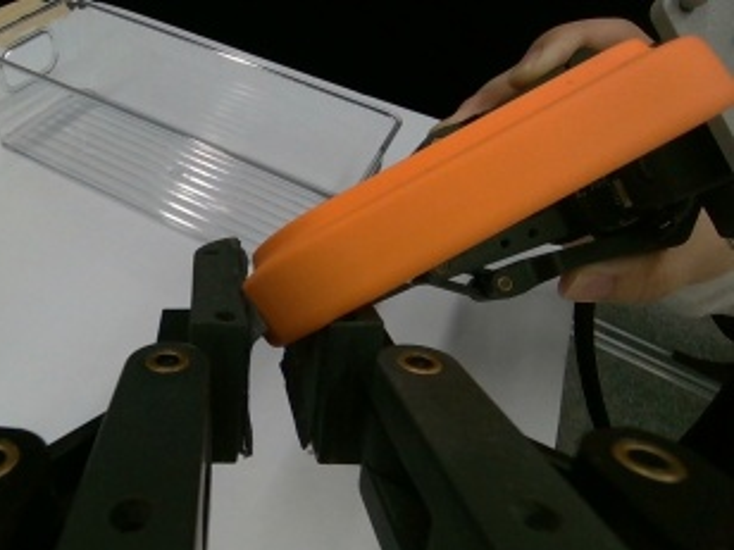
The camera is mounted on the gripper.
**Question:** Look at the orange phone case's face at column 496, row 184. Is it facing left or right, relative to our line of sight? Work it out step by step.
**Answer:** Normal (right, down, forward): [0.14, -0.06, -0.99]
Result: right

